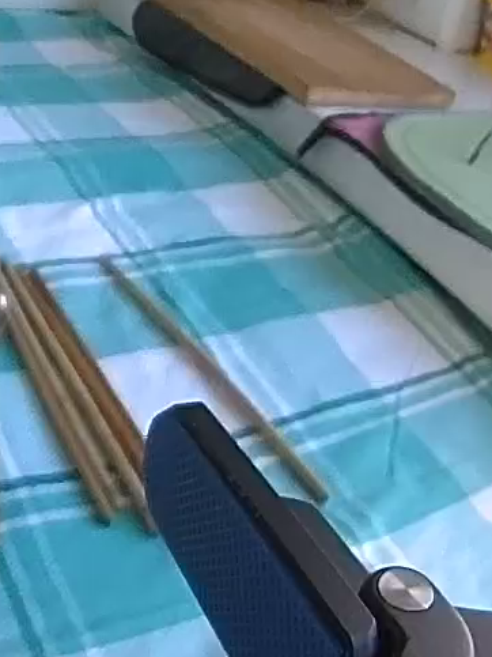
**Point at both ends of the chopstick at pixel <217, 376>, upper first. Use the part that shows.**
<100, 256> and <328, 498>

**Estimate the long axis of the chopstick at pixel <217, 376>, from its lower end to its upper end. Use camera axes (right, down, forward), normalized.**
x=-0.63, y=-0.57, z=0.52

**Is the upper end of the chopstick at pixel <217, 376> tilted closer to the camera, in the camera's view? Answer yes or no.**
no

